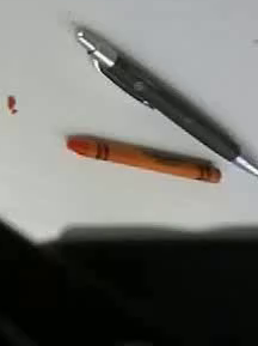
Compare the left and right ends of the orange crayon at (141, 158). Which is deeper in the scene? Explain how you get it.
Ends: left (66, 142); right (221, 174)
Axis, right to left (right, down, forward): (-0.87, -0.15, -0.47)
Result: Right.

